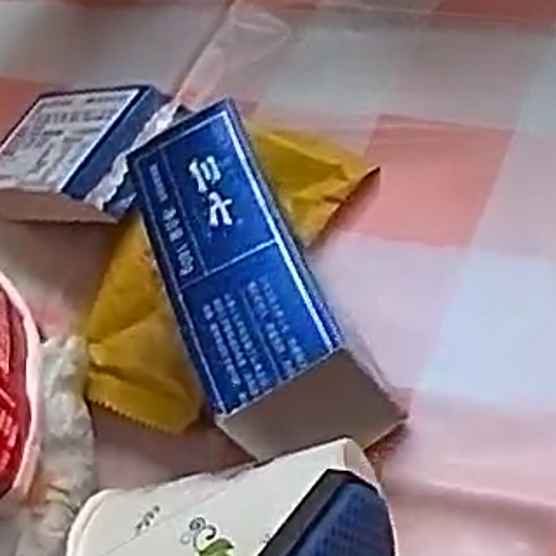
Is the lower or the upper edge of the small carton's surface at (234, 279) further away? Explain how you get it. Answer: Normal (right, down, forward): (-0.31, -0.59, -0.75)
Result: upper
